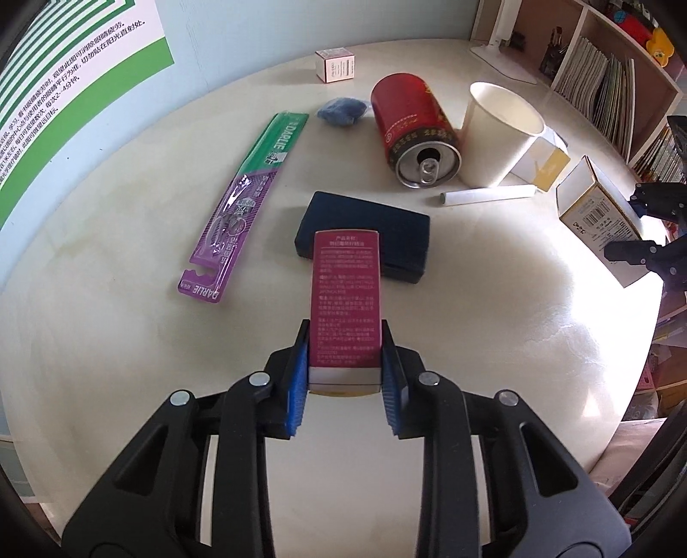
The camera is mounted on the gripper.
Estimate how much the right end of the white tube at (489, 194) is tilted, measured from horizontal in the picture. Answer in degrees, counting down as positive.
-7
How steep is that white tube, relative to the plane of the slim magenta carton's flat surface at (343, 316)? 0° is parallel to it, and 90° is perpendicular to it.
3°
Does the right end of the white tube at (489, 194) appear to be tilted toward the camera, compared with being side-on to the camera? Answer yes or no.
No
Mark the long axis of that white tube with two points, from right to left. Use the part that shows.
(538, 190) and (439, 201)
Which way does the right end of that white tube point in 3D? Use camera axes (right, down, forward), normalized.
(0.97, -0.22, 0.10)
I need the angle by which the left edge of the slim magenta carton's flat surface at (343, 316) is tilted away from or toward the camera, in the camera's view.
Away by 2°
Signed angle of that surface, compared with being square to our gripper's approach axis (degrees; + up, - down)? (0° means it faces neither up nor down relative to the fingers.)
33
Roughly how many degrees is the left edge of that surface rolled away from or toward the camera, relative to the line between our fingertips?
Away by 2°
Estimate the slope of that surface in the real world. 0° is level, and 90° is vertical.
5°
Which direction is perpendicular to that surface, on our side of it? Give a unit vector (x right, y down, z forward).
(-0.03, -0.28, -0.96)
